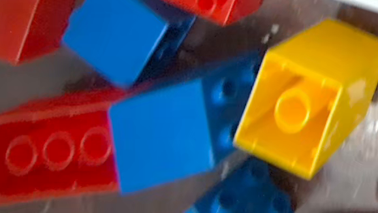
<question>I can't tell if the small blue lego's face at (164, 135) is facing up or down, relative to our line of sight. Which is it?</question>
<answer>down</answer>
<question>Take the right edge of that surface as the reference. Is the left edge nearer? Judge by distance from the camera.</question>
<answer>no</answer>
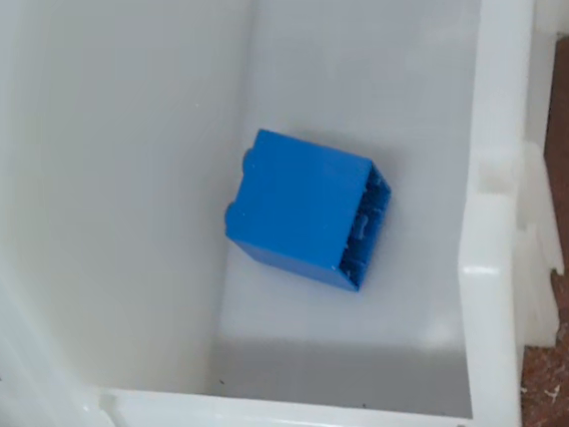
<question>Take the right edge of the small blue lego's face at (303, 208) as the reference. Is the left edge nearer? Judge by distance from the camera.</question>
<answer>no</answer>
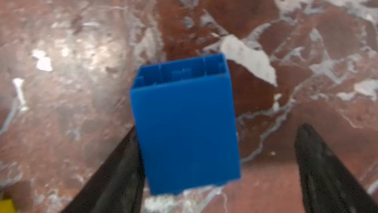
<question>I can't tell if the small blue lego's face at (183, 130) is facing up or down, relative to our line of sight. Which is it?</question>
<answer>down</answer>
